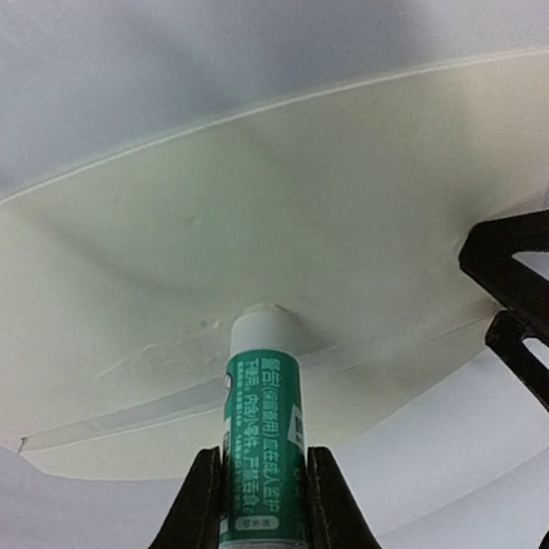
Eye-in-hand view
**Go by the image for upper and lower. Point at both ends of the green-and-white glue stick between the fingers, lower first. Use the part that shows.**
(263,548) and (265,306)

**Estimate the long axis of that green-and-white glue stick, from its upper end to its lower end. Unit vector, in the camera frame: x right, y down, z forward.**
[0.01, 0.70, -0.72]

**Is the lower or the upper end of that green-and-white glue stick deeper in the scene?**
Upper.

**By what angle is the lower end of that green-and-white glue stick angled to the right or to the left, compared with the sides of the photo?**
0 degrees.

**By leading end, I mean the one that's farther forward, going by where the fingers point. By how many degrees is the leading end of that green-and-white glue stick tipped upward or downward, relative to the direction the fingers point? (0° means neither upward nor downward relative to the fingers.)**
14 degrees up.

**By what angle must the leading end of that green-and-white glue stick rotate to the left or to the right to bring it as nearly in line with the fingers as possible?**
Turn it 1 degree left.

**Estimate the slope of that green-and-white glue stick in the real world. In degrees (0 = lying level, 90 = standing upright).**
77 degrees.

